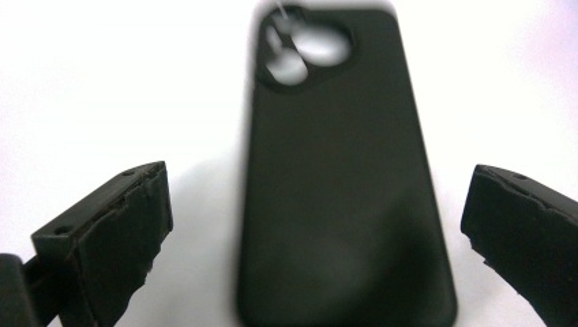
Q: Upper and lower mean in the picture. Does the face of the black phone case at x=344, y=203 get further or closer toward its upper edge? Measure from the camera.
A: Further.
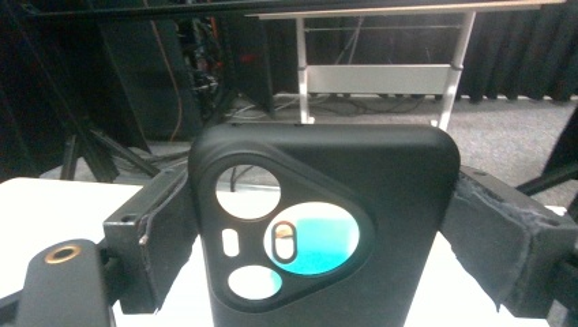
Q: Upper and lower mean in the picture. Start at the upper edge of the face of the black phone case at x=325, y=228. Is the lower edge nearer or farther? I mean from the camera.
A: Farther.
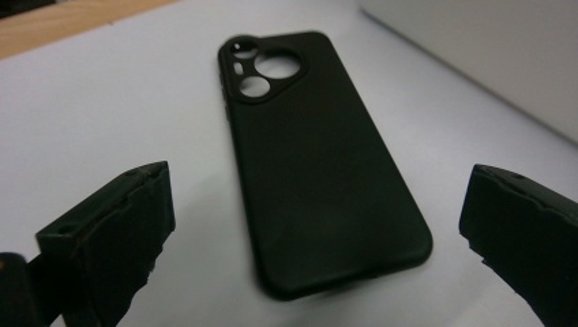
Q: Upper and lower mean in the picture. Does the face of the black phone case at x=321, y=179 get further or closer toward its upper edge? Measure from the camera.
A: Further.
